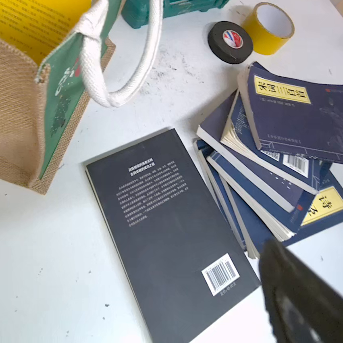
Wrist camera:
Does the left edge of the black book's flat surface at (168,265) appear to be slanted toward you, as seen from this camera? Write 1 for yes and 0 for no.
1
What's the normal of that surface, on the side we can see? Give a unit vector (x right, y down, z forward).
(0.30, -0.25, -0.92)
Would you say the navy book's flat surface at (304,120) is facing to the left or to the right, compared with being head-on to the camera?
right
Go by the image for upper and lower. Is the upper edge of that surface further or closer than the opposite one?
further
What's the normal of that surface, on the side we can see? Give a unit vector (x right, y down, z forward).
(0.32, -0.35, -0.88)
